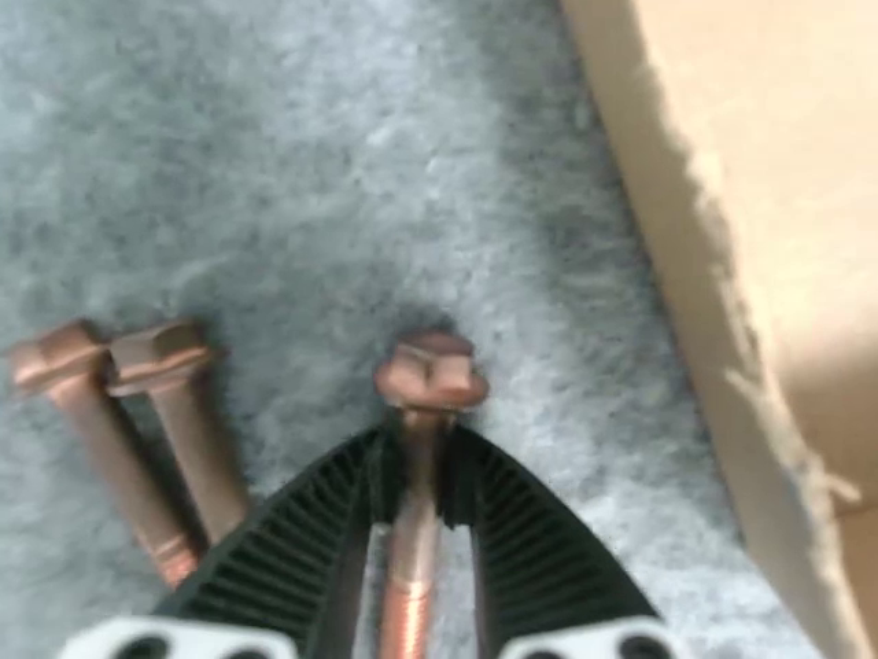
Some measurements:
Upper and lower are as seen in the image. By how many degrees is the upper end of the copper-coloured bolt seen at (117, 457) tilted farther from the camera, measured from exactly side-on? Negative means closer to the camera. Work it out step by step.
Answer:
Ends: upper (46, 332); lower (186, 577)
Axis, lower to upper (right, down, forward): (-0.42, -0.90, -0.12)
Result: -5
